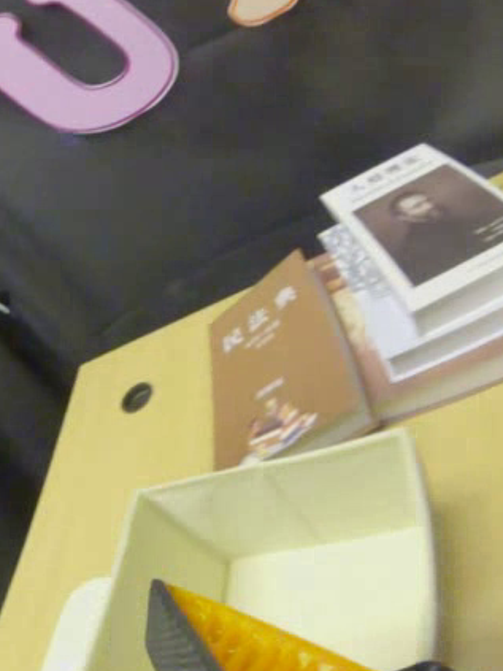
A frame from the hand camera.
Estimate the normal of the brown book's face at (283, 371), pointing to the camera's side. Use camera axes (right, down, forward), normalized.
(-0.69, -0.53, -0.49)
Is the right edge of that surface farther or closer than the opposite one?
Closer
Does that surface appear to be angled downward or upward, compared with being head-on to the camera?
Up
